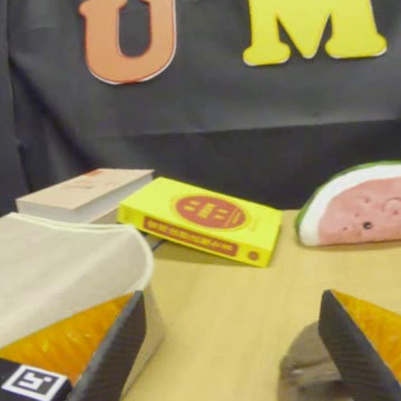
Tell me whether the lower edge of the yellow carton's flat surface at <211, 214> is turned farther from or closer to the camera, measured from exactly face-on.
closer
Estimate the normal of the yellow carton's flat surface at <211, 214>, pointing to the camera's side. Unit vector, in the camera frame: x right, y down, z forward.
(0.17, -0.87, -0.46)
